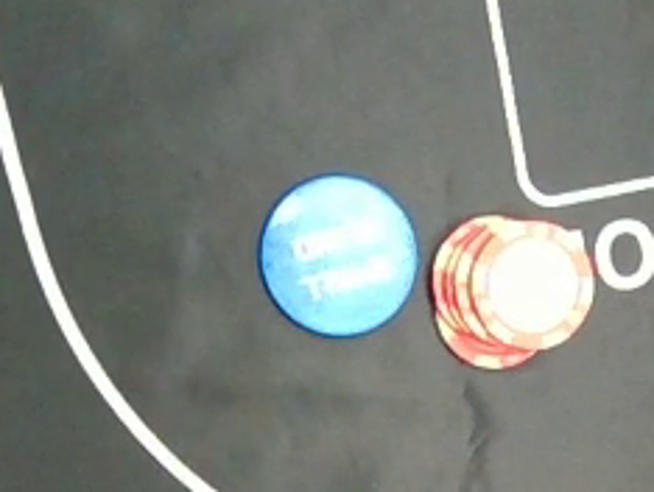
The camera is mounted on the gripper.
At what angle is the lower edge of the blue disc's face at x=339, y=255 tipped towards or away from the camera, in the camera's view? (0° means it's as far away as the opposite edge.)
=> Towards by 3 degrees
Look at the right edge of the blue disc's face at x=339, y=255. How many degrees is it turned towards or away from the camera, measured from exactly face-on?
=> Away by 6 degrees
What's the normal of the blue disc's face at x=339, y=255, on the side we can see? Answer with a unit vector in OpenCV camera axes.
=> (0.09, -0.06, -0.99)
